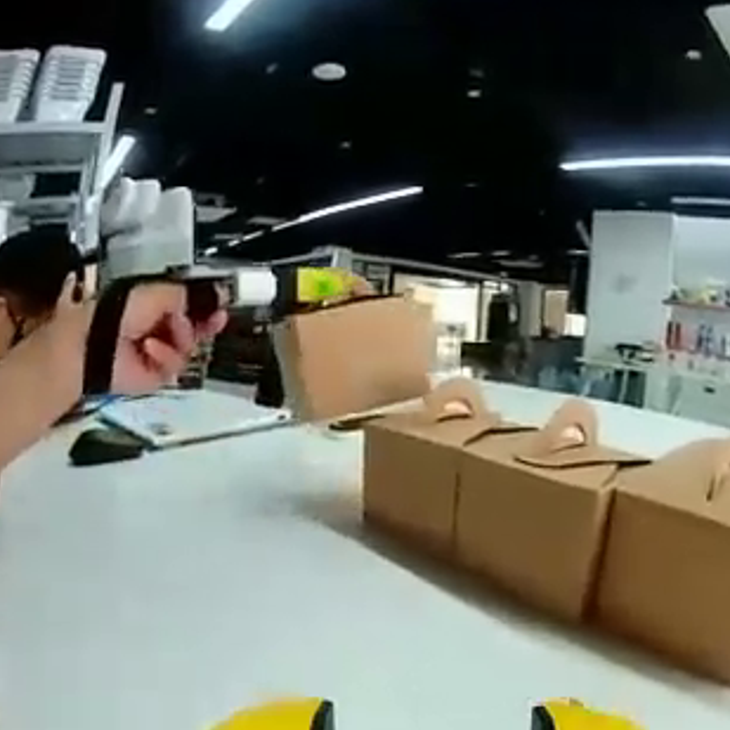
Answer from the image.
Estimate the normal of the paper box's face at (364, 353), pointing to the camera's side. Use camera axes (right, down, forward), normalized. x=0.29, y=0.02, z=-0.96
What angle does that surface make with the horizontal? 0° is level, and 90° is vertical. 86°
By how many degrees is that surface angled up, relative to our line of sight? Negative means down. 0
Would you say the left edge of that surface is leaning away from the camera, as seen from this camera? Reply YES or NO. NO
